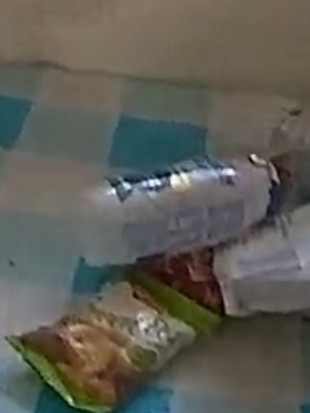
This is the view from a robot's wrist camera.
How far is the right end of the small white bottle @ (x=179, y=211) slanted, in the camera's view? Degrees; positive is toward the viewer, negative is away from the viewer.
-21
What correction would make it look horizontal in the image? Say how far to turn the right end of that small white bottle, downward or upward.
Turn it down by 13 degrees.
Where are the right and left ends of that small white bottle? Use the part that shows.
(x=277, y=187) and (x=81, y=233)
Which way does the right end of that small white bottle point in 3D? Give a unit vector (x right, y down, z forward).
x=0.92, y=-0.21, z=0.33
